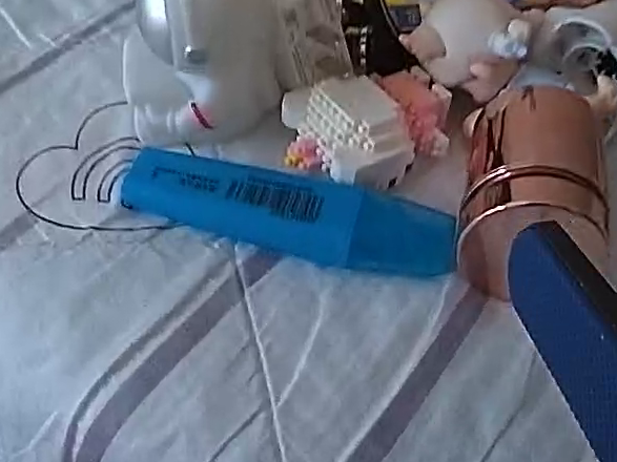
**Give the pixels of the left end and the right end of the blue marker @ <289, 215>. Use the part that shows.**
<121, 169> and <458, 253>

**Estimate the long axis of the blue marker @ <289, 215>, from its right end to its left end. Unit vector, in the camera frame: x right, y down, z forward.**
x=-0.96, y=-0.25, z=0.15

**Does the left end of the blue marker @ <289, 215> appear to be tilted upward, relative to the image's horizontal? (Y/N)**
Y

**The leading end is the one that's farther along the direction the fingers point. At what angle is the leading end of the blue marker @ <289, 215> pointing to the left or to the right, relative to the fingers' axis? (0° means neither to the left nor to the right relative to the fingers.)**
68 deg left

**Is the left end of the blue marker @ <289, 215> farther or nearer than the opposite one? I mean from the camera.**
farther

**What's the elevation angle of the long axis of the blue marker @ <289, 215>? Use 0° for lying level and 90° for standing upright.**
3 deg

